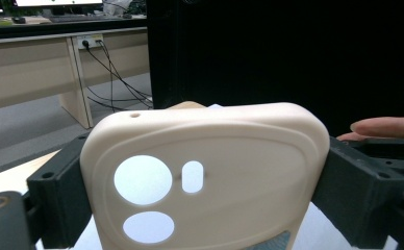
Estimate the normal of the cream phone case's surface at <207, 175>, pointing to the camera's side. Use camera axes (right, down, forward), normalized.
[0.15, 0.36, -0.92]
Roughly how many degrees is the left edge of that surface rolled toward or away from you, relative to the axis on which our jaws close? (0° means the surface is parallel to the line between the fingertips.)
4 degrees toward me.
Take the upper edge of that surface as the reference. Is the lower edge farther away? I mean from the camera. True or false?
True.
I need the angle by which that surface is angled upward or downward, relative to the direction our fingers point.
3 degrees downward.
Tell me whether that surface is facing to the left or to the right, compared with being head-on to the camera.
To the right.
